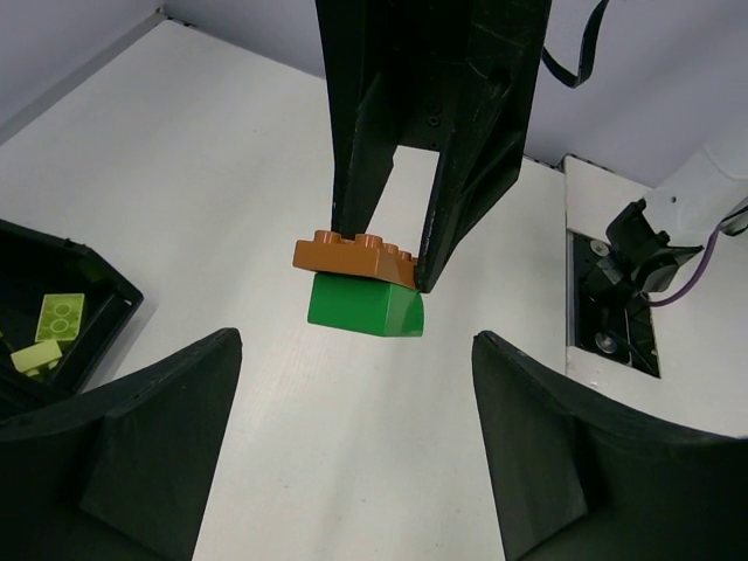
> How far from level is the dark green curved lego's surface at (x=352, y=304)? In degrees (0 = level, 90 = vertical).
48 degrees
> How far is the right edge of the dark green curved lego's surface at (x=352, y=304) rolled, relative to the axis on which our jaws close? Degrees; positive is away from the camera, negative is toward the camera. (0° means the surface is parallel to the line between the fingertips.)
-21
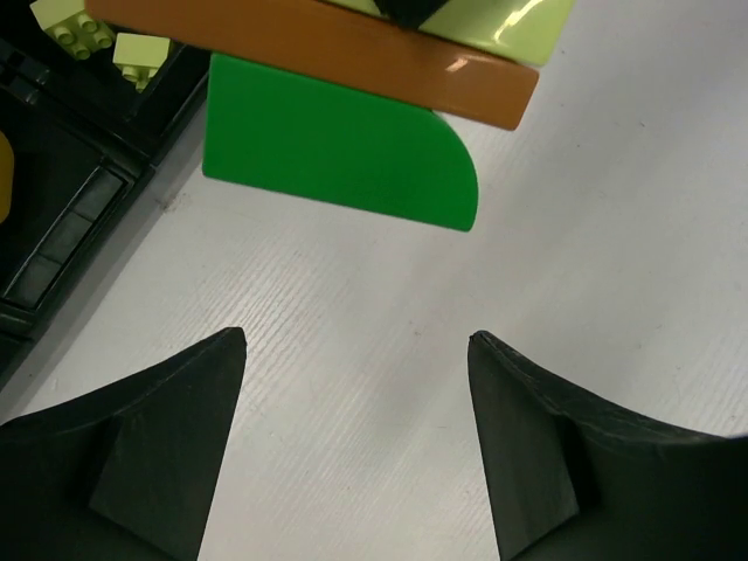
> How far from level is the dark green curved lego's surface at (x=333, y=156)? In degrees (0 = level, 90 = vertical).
38 degrees
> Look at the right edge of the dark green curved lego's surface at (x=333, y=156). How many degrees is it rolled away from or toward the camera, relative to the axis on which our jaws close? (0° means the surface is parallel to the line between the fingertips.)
Away by 5 degrees
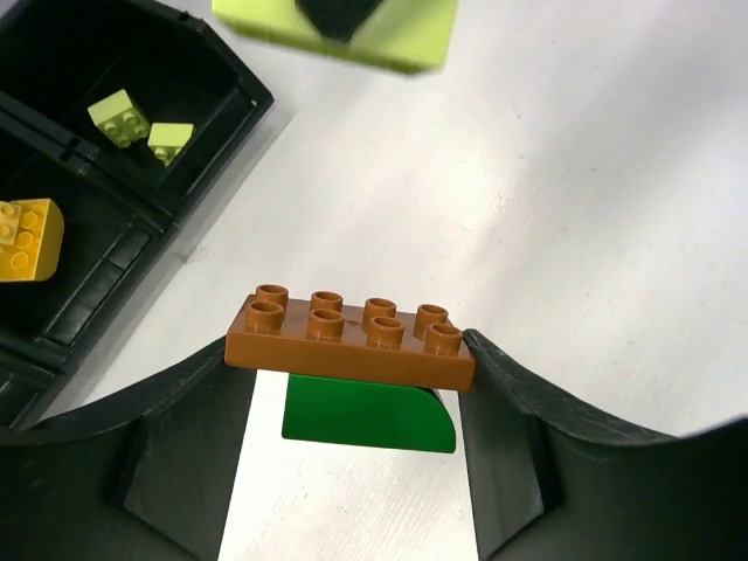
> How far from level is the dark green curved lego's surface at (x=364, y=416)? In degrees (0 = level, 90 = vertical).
29 degrees
